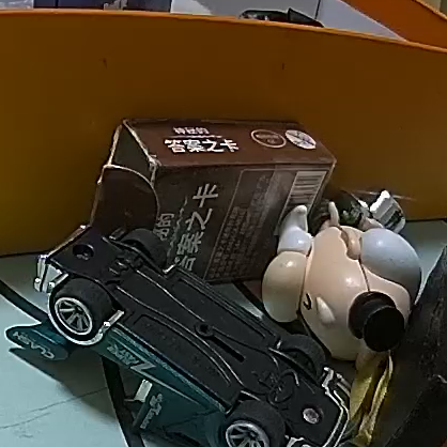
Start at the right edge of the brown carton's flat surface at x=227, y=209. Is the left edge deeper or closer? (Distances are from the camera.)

Closer.

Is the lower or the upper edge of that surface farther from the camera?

Lower.

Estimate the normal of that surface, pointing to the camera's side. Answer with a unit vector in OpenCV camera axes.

x=0.47, y=0.56, z=-0.69

